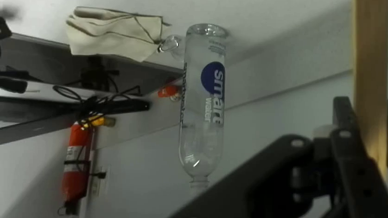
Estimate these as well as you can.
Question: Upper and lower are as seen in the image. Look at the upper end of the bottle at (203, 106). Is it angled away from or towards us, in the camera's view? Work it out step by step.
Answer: Ends: upper (207, 23); lower (200, 192)
Axis, lower to upper (right, down, forward): [0.03, -0.98, 0.19]
Result: Away.

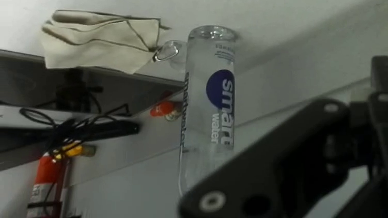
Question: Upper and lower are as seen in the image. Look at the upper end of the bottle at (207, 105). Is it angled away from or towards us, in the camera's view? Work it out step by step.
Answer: Ends: upper (212, 25); lower (202, 193)
Axis, lower to upper (right, down, forward): [0.04, -0.97, 0.25]
Result: Away.

